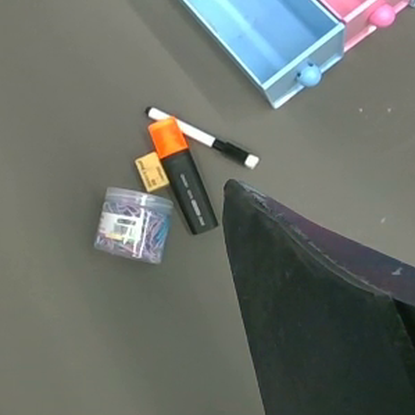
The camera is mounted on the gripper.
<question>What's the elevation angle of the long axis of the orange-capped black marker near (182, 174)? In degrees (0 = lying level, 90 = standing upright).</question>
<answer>6°</answer>
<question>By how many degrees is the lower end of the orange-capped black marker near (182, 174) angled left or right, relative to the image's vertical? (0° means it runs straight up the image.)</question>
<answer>Right by 23°</answer>
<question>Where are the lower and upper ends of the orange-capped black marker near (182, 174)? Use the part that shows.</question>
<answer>(205, 230) and (160, 120)</answer>
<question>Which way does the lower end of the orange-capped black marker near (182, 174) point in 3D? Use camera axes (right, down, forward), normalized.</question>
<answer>(0.37, 0.93, -0.04)</answer>
